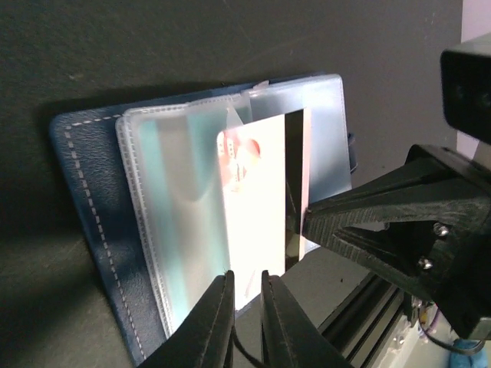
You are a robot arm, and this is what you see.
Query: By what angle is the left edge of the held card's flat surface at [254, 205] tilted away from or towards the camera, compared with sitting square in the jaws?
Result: towards the camera by 45 deg
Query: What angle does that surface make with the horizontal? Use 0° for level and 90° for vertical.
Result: 7 deg
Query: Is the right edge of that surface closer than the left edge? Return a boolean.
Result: false
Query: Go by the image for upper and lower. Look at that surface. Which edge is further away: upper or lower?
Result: the lower edge
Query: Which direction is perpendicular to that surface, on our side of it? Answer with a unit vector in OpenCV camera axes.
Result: x=0.70, y=0.17, z=-0.70
